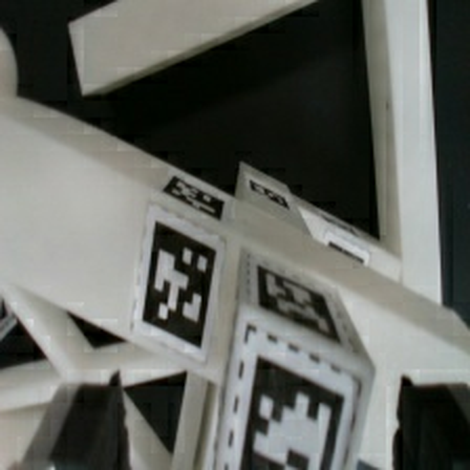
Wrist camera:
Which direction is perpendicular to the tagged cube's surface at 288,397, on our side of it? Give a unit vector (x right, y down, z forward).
[-0.03, 0.23, -0.97]
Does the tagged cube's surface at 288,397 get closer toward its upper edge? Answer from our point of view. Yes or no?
yes
